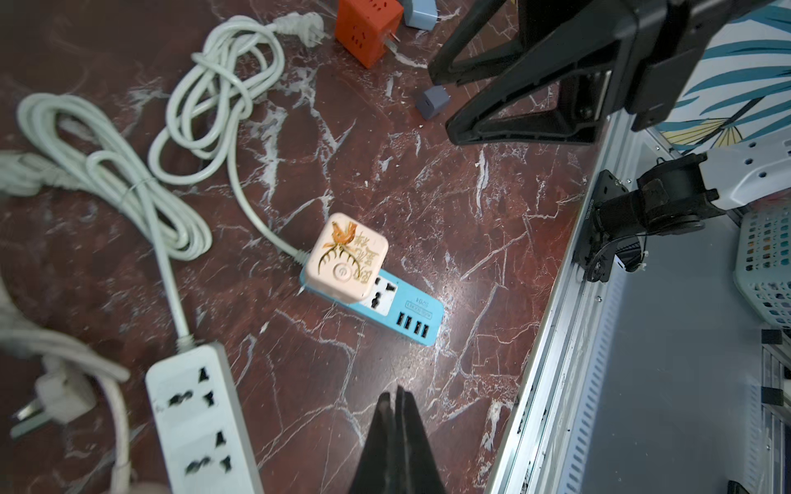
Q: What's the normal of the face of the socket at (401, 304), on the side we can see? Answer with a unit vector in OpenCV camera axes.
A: [0.34, -0.22, -0.91]
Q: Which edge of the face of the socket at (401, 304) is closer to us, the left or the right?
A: The left edge
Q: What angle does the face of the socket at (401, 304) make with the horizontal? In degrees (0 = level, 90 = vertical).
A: 0 degrees
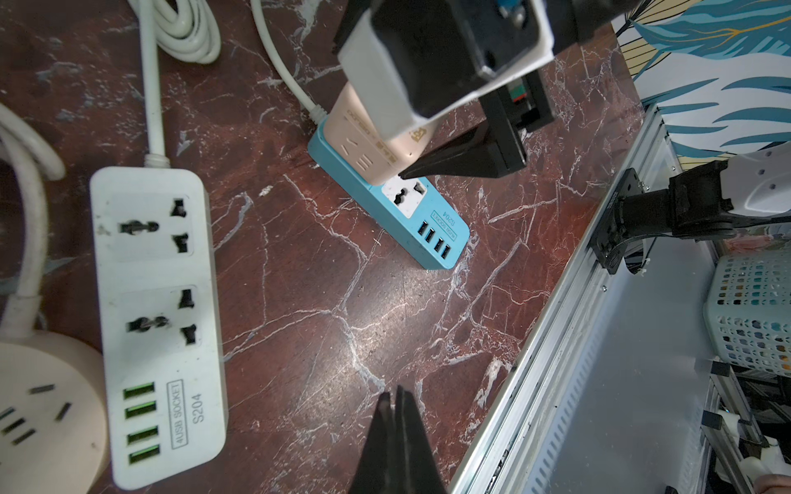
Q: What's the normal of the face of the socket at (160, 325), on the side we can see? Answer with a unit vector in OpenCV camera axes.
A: [0.49, -0.07, -0.87]
